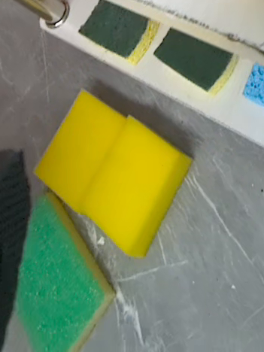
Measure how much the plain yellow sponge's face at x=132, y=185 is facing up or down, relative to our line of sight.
12 degrees up
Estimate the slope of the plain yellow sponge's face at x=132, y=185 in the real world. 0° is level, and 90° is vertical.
1 degree
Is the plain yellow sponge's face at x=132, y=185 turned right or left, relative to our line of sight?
left
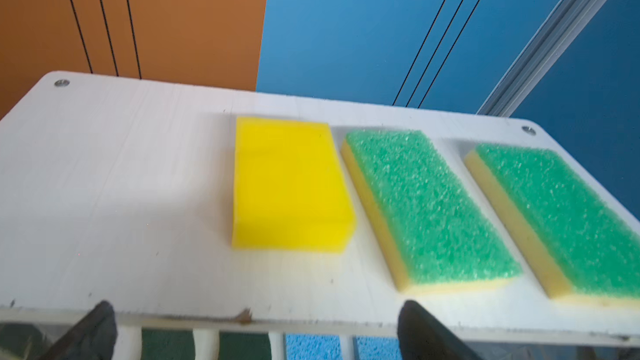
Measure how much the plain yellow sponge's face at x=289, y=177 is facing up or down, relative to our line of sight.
42 degrees up
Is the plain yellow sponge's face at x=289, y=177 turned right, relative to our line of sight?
yep
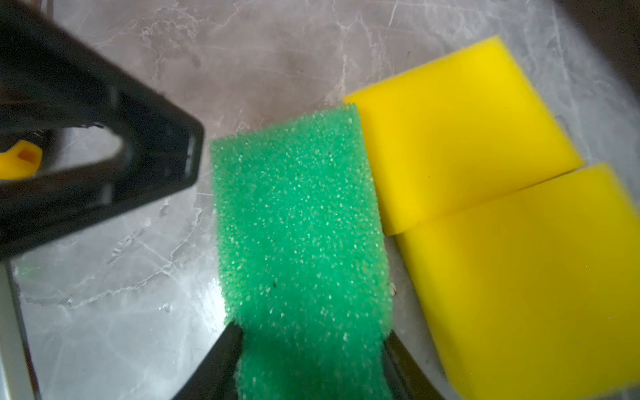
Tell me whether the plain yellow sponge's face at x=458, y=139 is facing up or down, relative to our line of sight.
up
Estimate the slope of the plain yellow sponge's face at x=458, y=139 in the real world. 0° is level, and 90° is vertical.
1 degree
